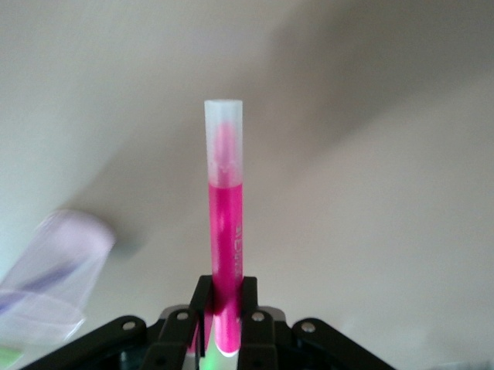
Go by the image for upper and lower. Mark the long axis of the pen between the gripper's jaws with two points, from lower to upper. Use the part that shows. (227, 355) and (224, 100)
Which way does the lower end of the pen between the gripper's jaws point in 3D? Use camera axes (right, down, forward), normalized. (-0.01, 0.97, 0.26)
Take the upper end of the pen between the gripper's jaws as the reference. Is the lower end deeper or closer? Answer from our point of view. deeper
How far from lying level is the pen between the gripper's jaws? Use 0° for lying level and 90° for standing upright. 29 degrees
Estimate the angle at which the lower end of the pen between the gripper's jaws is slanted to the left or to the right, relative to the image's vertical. 1 degree right
